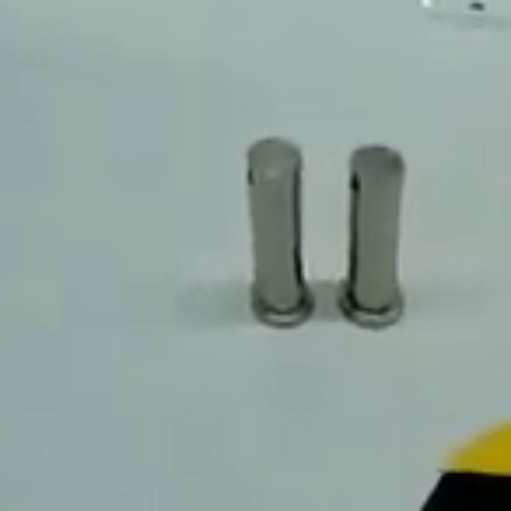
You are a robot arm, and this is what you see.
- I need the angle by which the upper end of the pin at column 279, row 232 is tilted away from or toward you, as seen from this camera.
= Toward me by 41 degrees.
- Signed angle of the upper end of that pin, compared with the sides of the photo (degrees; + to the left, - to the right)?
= 5
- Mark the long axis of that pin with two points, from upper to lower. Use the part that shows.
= column 274, row 138 and column 290, row 326
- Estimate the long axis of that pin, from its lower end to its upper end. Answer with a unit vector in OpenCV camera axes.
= x=-0.08, y=-0.74, z=-0.67
